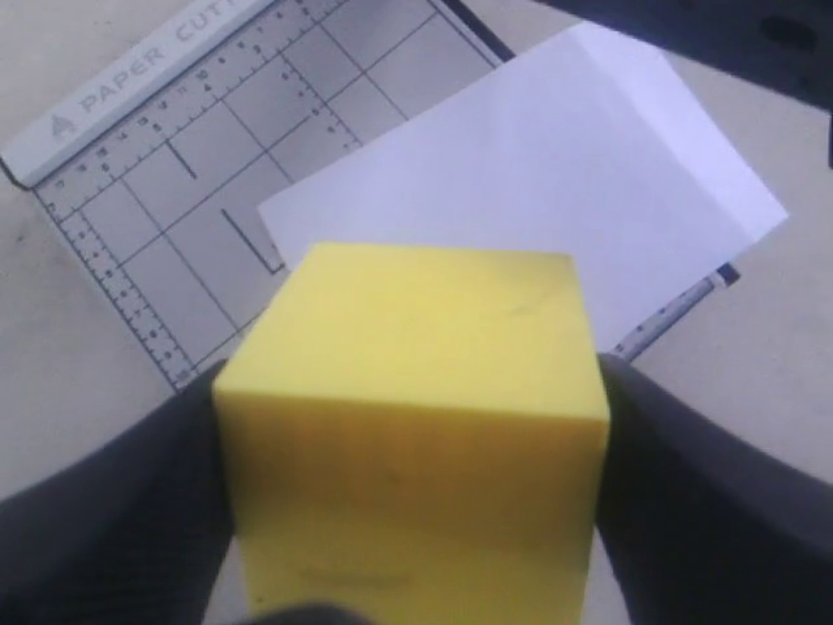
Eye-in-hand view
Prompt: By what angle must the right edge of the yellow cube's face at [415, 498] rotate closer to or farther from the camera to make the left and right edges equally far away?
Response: Turn it farther from the camera by 7°.

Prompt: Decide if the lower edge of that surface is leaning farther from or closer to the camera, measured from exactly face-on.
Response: Farther.

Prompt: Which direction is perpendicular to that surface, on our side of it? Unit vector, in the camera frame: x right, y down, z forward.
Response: (-0.09, 0.43, -0.90)

